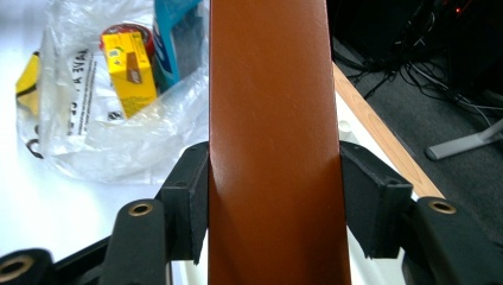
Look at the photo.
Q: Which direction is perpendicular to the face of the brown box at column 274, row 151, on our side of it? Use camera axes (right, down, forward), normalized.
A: [0.04, -0.16, -0.99]
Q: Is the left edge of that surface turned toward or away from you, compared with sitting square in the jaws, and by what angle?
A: 2° toward
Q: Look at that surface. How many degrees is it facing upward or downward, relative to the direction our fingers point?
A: 27° up
